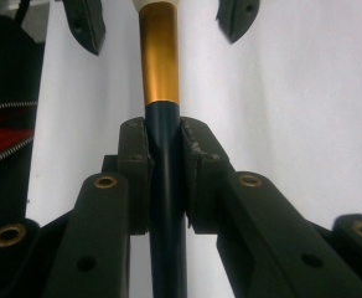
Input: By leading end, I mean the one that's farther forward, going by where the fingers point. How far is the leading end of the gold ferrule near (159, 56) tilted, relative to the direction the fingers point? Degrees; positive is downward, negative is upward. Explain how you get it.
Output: Ends: upper (155, 2); lower (162, 104)
Axis, lower to upper (right, down, forward): x=-0.08, y=-0.97, z=0.25
Fingers: x=-0.14, y=-0.31, z=0.94
Result: -57
